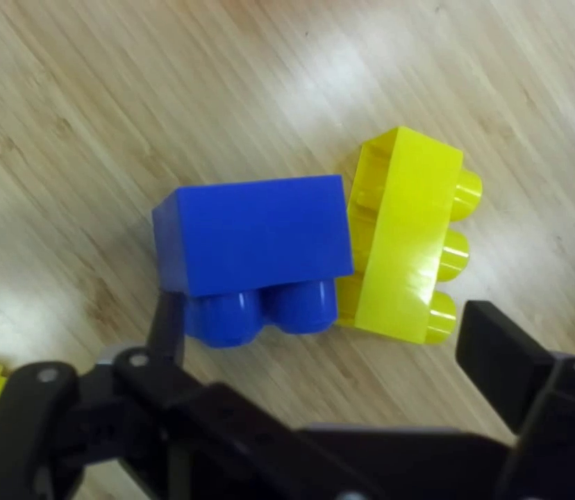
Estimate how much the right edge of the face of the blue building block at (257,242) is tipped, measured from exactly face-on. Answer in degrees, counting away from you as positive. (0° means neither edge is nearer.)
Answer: 18
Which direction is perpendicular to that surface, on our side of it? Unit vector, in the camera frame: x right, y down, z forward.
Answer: x=0.36, y=-0.05, z=-0.93
